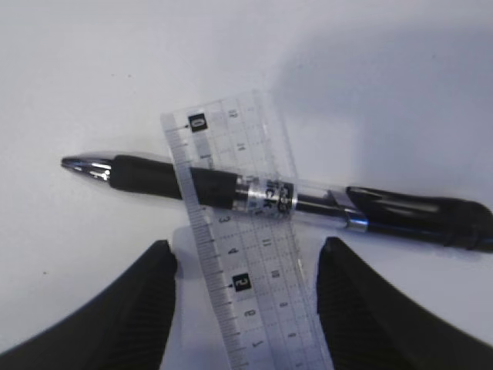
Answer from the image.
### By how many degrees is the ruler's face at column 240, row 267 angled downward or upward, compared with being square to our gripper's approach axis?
Upward by 24 degrees.

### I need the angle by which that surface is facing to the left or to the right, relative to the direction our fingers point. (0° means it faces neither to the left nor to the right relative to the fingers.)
0 degrees.

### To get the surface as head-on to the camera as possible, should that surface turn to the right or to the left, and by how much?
0 degrees.

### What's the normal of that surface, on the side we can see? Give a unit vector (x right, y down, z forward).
(0.02, 0.04, -1.00)

